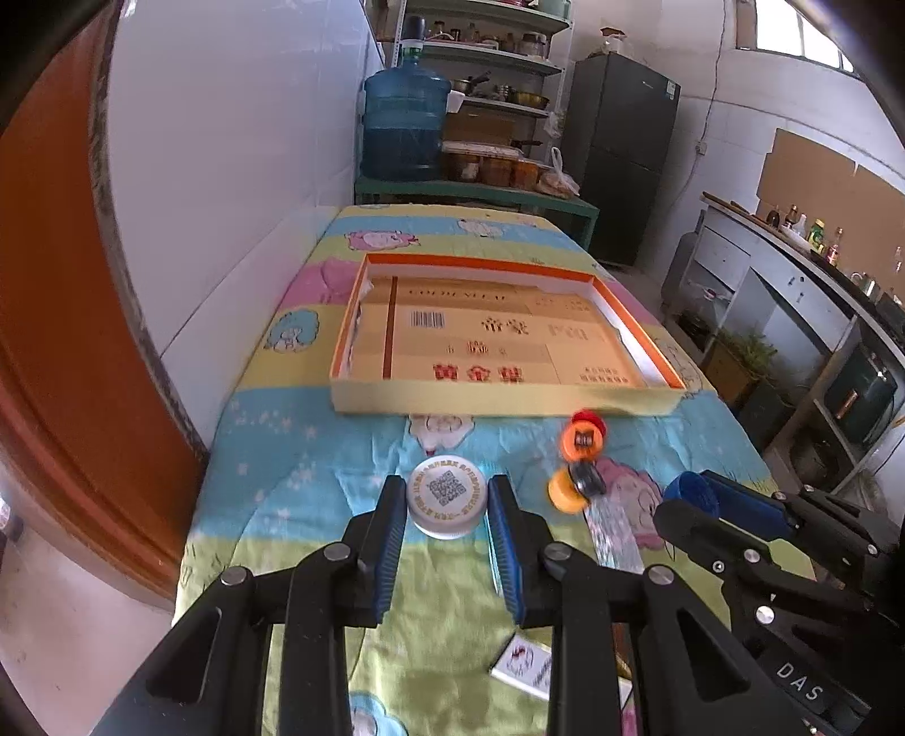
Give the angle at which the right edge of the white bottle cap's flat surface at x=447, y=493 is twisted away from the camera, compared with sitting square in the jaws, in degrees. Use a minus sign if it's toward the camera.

0

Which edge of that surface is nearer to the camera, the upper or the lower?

The lower edge.

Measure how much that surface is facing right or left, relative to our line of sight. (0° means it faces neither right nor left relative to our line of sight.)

0 degrees.

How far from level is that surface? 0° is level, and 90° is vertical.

9 degrees.

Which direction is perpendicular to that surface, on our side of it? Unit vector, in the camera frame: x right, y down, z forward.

[0.02, -0.69, -0.73]

